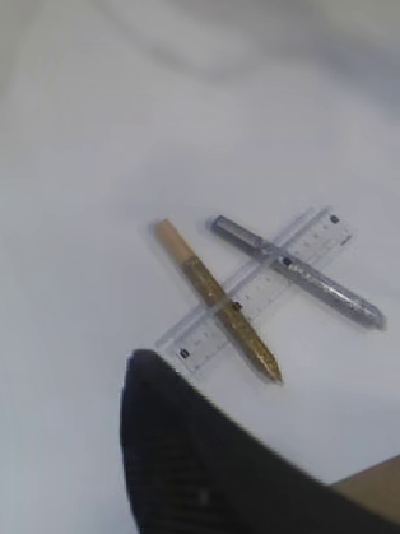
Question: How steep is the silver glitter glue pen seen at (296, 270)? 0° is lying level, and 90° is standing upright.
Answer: 0 degrees

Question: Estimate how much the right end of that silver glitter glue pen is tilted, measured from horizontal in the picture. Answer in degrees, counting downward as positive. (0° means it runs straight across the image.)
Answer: 32

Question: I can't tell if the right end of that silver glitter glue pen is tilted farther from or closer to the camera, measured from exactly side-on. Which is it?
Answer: Farther from the camera

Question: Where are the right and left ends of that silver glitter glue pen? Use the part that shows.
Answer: (387, 326) and (214, 220)

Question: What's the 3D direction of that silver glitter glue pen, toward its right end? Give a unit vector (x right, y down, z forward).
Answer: [0.83, 0.55, 0.12]

